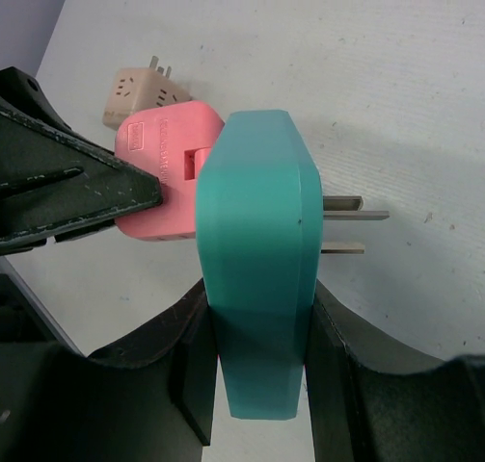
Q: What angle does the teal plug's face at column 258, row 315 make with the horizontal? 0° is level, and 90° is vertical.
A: 59°
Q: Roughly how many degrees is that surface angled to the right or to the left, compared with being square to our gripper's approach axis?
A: 1° left
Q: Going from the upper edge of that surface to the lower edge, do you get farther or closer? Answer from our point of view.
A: farther
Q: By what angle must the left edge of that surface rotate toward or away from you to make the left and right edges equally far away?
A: turn it 3° toward me
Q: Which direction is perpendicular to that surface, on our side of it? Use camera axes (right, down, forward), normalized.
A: x=-0.07, y=0.66, z=-0.75
